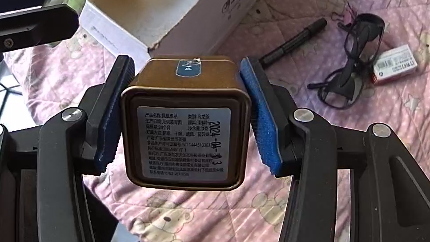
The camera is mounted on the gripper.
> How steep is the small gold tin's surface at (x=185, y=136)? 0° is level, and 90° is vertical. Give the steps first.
Normal (right, down, forward): x=0.06, y=0.35, z=-0.93
Up: x=-0.03, y=-0.25, z=-0.97
Result: 36°
